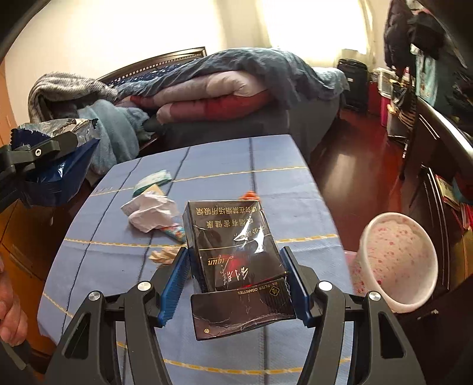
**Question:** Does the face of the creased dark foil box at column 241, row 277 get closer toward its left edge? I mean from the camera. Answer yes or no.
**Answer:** Yes.

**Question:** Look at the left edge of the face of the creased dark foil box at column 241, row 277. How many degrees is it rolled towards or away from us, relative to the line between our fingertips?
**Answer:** 5° towards.

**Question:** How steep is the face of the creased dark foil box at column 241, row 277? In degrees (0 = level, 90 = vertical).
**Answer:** 16°.

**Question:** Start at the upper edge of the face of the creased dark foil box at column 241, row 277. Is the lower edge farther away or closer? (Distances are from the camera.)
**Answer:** Closer.

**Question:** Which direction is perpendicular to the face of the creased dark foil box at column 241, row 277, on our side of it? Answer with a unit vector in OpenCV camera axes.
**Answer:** (0.11, -0.72, -0.69)

